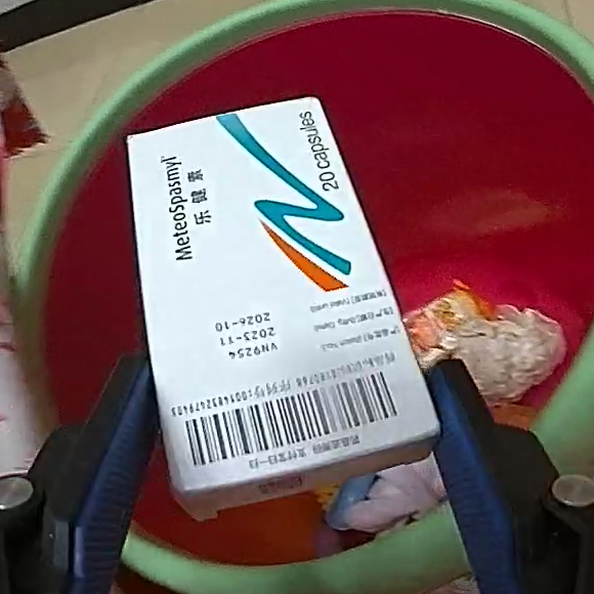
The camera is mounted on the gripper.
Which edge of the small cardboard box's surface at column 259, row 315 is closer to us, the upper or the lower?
The lower edge
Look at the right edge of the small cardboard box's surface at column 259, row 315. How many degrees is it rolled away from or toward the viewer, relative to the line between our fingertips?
3° toward the viewer
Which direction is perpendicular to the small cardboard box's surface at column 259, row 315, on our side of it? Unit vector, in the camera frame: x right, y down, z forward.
(-0.05, -0.49, -0.87)
